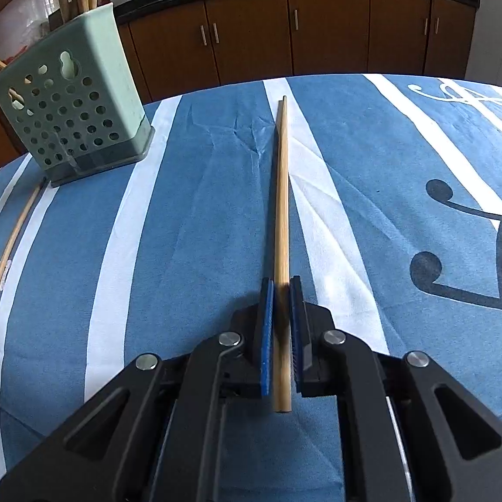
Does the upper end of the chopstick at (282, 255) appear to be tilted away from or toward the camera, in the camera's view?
Away.
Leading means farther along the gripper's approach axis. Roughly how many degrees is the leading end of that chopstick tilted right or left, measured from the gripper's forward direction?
0 degrees.
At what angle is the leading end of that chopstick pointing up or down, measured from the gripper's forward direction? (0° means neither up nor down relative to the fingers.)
Up by 32 degrees.
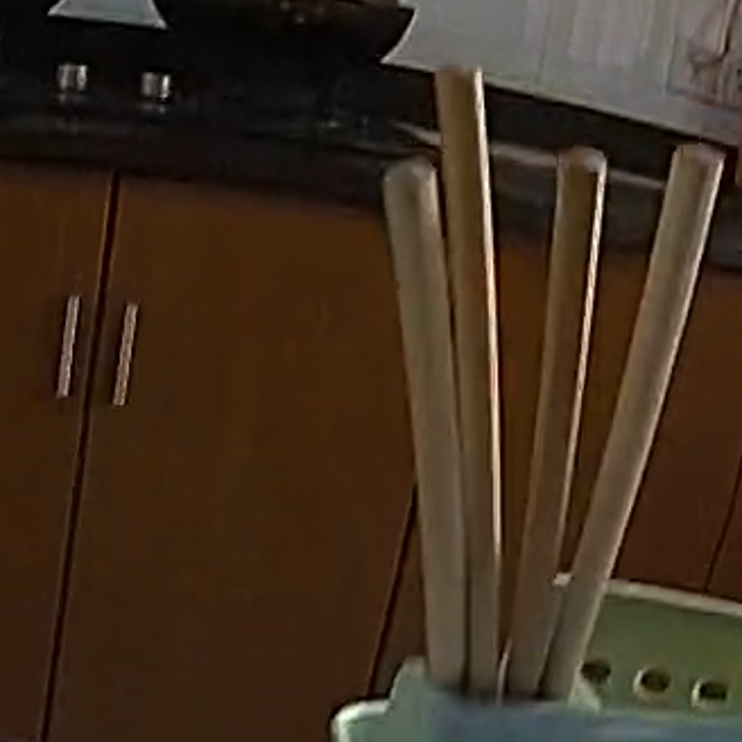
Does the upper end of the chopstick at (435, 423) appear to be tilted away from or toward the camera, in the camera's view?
Toward.
